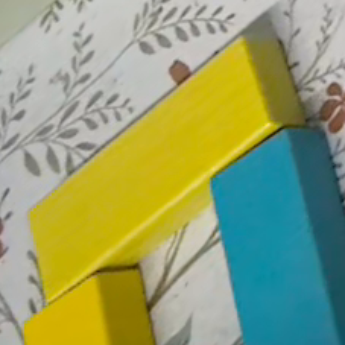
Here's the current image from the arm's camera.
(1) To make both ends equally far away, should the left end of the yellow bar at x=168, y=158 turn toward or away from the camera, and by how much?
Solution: Turn it toward the camera by 39 degrees.
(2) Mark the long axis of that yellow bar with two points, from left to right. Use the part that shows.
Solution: x=31, y=279 and x=287, y=53
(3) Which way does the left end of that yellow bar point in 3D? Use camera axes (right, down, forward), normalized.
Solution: (-0.58, 0.53, 0.62)
